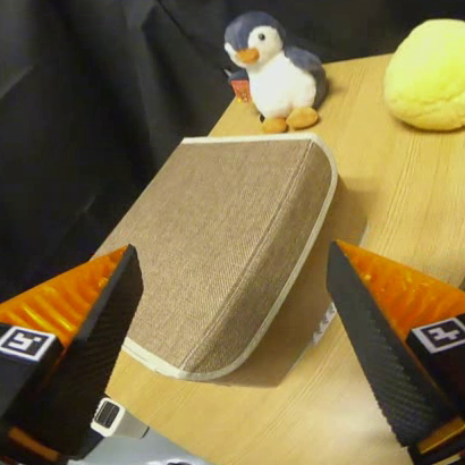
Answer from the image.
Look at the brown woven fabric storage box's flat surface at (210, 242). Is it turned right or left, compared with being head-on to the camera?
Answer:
Left.
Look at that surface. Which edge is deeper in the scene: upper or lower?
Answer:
The upper edge.
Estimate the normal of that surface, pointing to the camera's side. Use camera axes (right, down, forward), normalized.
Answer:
(-0.53, -0.45, -0.72)
